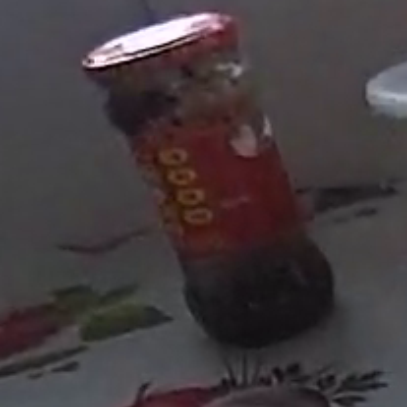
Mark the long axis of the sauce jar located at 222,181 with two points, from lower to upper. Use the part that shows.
275,344 and 160,21
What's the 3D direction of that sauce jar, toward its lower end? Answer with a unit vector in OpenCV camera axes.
x=0.28, y=0.92, z=0.28
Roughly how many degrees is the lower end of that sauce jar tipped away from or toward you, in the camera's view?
16° away from me
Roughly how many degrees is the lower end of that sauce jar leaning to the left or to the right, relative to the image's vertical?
20° to the right
